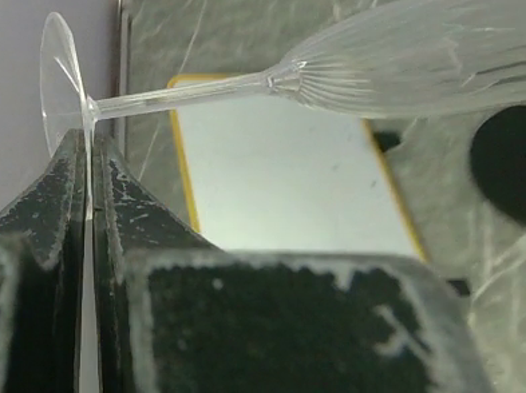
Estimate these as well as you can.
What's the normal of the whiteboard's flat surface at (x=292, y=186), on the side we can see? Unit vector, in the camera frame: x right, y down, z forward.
(0.38, -0.38, -0.84)
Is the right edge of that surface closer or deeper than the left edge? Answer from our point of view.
Deeper
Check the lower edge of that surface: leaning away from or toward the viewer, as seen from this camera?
Toward the viewer
